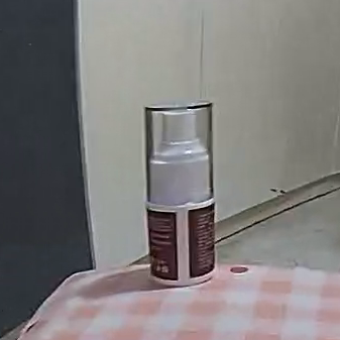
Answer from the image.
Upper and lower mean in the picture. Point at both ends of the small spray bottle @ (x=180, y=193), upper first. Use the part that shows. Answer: (x=178, y=104) and (x=183, y=284)
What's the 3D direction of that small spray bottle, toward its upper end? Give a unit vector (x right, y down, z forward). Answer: [-0.05, -1.00, -0.06]
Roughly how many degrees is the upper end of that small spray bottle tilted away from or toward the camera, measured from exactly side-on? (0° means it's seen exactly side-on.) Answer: toward the camera by 6 degrees
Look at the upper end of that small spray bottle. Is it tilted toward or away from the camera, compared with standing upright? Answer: away from the camera
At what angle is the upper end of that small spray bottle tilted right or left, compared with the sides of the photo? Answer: left by 2 degrees
